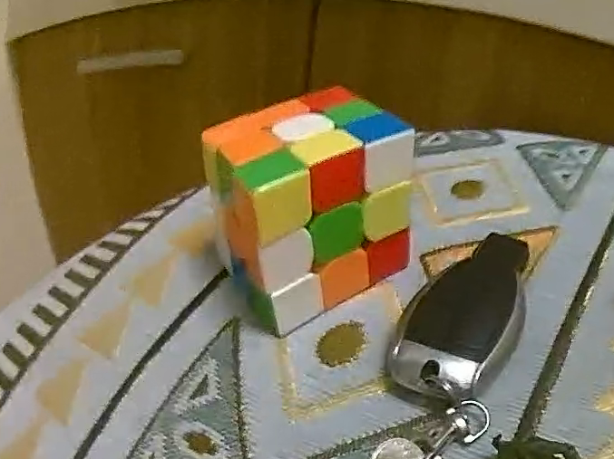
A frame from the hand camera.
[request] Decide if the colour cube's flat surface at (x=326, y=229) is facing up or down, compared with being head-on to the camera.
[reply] Down.
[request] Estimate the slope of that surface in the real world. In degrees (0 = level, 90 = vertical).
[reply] 89 degrees.
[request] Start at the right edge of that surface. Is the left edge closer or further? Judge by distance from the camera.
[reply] Closer.
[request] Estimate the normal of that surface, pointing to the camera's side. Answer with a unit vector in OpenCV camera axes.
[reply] (0.45, 0.44, -0.78)
